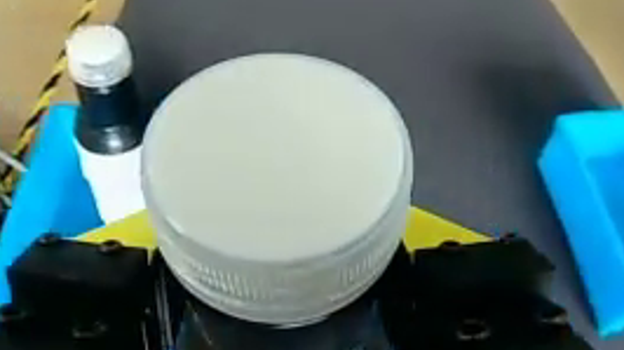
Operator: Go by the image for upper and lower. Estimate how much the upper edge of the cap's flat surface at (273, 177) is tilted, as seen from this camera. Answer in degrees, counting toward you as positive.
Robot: -28
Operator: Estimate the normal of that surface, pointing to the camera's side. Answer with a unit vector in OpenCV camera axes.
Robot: [0.03, -0.47, -0.88]
